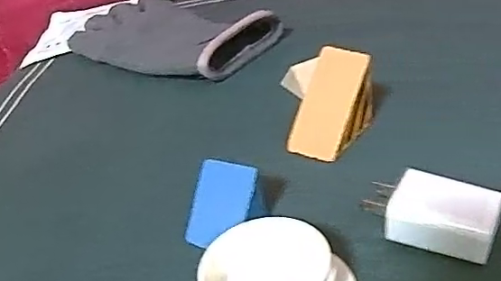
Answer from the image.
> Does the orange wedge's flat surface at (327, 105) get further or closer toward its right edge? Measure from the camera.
Closer
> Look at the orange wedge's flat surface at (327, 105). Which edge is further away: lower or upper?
The upper edge
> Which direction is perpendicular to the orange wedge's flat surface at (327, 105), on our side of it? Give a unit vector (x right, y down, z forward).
x=-0.53, y=-0.21, z=-0.82
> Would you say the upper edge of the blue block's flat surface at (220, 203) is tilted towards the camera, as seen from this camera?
No
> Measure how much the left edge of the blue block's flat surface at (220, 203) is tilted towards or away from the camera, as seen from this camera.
Away from the camera by 34°
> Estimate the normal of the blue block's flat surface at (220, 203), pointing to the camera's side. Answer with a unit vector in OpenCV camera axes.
x=-0.51, y=-0.23, z=-0.83
